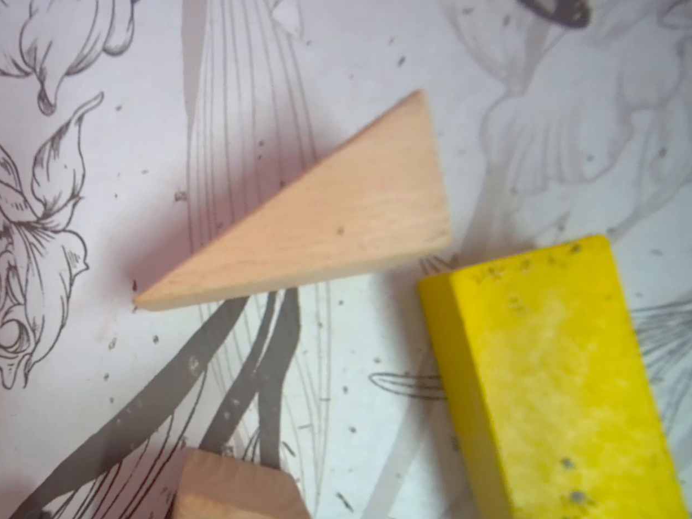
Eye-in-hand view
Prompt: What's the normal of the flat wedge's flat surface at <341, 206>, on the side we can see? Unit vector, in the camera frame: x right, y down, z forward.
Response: (0.29, -0.14, -0.95)

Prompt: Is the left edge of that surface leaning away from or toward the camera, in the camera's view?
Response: Toward the camera

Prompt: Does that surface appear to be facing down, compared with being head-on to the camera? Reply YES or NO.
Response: NO

